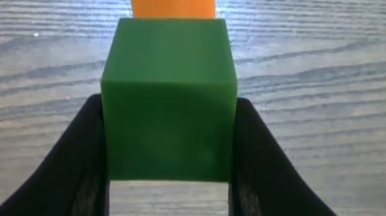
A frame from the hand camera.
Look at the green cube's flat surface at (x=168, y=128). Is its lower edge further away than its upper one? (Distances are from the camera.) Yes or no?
yes
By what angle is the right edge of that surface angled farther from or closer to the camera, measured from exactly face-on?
closer by 3 degrees
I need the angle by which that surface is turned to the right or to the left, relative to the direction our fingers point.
right by 2 degrees
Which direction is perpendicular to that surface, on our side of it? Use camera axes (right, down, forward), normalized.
(0.01, 0.48, -0.88)
